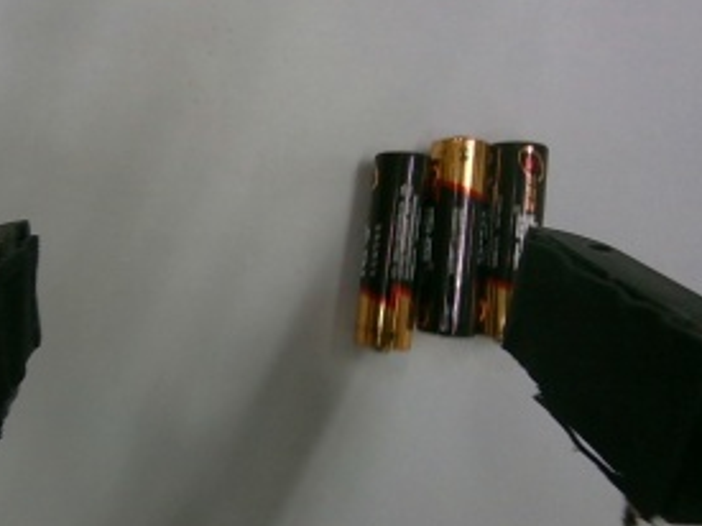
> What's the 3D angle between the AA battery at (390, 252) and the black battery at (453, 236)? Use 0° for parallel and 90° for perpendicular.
2 degrees
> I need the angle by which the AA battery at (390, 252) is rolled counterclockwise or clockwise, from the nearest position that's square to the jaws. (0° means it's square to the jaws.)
clockwise by 4 degrees
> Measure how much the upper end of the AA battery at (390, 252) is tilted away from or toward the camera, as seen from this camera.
toward by 2 degrees
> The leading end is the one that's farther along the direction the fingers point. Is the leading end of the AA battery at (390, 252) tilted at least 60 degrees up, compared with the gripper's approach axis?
yes
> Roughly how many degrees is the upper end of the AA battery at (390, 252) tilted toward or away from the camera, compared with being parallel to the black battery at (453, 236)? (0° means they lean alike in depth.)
toward by 2 degrees
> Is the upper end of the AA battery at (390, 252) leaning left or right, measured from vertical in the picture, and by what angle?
right by 4 degrees
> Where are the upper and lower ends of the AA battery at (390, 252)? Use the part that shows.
(397, 153) and (383, 351)
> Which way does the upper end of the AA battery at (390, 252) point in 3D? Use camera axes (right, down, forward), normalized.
(0.07, -1.00, -0.05)
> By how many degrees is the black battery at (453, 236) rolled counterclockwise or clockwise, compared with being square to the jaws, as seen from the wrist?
clockwise by 5 degrees
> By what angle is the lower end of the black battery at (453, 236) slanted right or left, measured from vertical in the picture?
left by 5 degrees
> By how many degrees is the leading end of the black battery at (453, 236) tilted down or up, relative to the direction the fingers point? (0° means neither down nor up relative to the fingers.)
up by 72 degrees
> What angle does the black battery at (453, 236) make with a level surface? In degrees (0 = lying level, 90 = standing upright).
0 degrees
